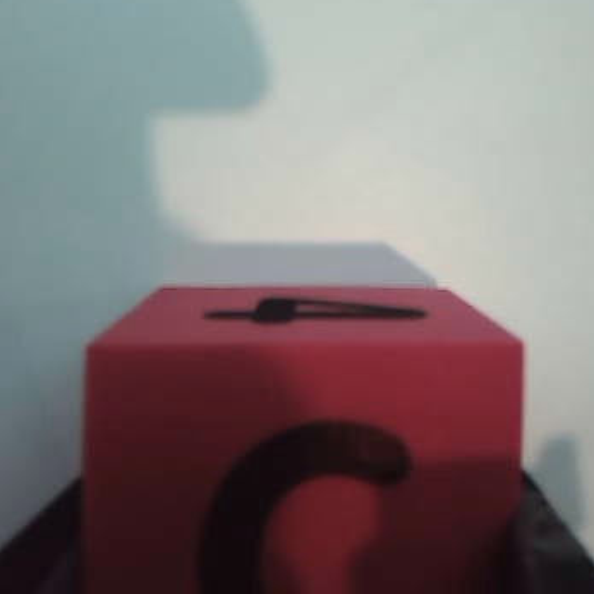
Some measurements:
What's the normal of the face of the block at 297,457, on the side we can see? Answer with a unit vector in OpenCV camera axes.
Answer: [0.03, 0.09, -1.00]
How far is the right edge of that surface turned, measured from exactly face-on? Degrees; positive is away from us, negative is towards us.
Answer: 2
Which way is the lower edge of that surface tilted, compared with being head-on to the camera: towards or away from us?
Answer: Away.
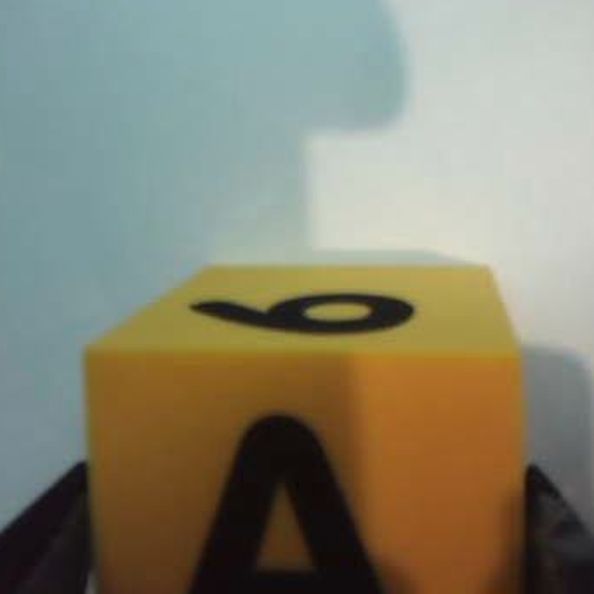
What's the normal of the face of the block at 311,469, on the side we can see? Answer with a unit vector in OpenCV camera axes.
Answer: [-0.14, 0.21, -0.97]
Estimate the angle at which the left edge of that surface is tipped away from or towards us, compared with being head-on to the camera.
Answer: Away by 7 deg.
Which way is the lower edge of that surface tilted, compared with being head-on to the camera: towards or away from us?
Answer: Away.
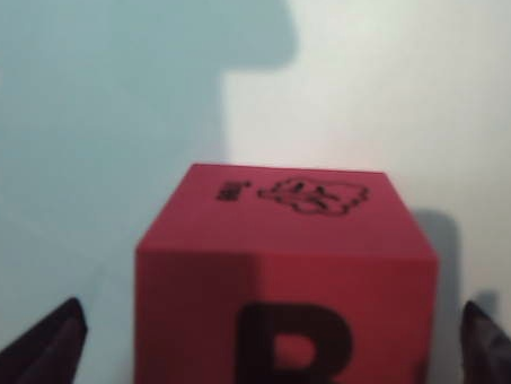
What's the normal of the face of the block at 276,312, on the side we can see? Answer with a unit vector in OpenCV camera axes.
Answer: [-0.06, 0.29, -0.96]
